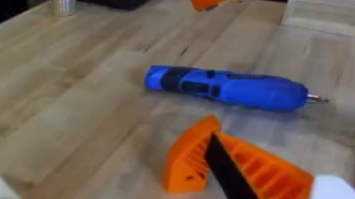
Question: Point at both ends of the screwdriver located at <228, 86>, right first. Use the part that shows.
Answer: <328, 103> and <146, 73>

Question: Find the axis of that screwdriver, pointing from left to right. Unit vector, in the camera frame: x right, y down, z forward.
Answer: (0.97, 0.21, -0.12)

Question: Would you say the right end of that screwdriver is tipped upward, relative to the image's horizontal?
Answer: No

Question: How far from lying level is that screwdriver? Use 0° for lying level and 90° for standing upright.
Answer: 0 deg

